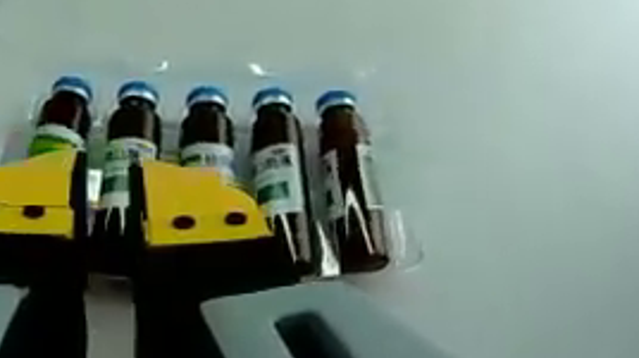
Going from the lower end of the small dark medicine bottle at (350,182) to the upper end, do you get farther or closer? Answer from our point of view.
farther

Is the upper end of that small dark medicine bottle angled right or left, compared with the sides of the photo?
left

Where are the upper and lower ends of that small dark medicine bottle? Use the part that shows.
(333,90) and (362,274)

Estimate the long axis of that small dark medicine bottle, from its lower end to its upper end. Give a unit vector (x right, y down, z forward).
(-0.15, -0.90, 0.40)

